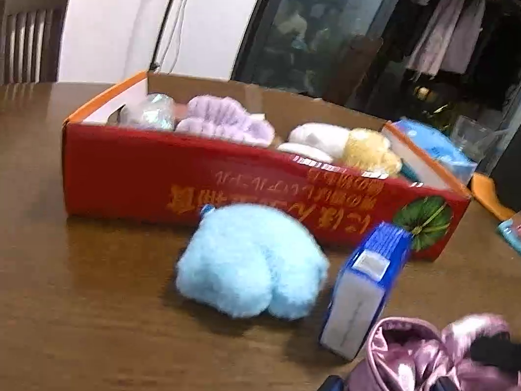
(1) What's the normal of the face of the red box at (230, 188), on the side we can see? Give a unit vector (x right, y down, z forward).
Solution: [0.03, 0.50, -0.86]
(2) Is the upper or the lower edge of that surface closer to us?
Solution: the upper edge
